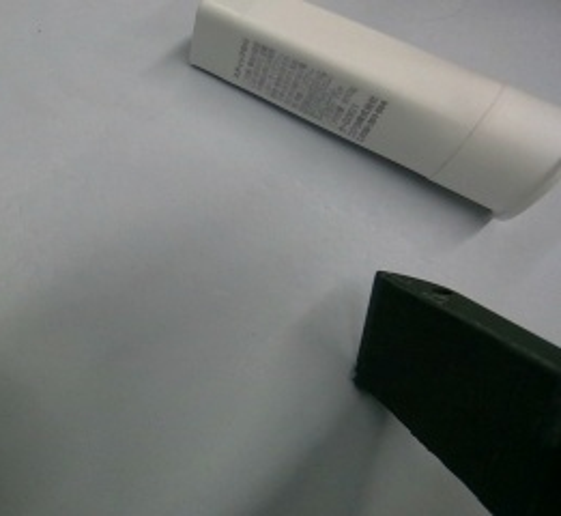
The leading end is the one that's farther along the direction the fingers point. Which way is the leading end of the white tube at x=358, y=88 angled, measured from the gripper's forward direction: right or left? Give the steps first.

Ends: left x=196, y=16; right x=560, y=176
Axis, right to left (right, down, forward): x=-0.85, y=-0.53, z=-0.01
Fingers: x=-0.34, y=-0.30, z=0.89
Result: left

